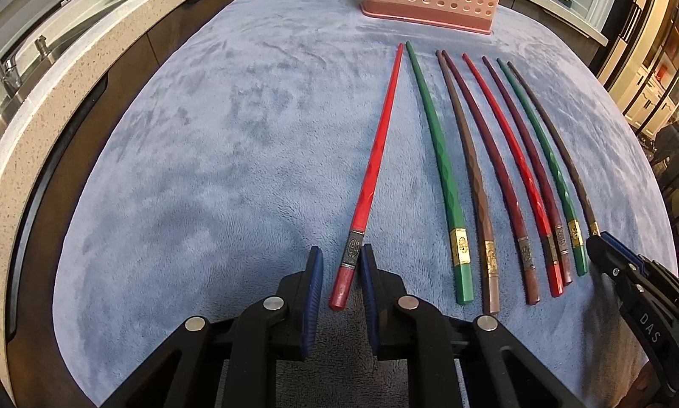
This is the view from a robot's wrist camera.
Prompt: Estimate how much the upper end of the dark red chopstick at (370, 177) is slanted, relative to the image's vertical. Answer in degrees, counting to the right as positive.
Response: 14

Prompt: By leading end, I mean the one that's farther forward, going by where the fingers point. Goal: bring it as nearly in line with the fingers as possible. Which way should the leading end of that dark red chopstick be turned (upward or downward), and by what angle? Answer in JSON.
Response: {"turn": "down", "degrees": 42}

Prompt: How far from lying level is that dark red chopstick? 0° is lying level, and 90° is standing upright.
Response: 1 deg

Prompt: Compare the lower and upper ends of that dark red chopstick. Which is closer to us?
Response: the lower end

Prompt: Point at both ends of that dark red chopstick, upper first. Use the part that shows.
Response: (401, 43) and (334, 310)

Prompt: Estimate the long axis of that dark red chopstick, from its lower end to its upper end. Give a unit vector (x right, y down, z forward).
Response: [0.27, -0.85, 0.46]

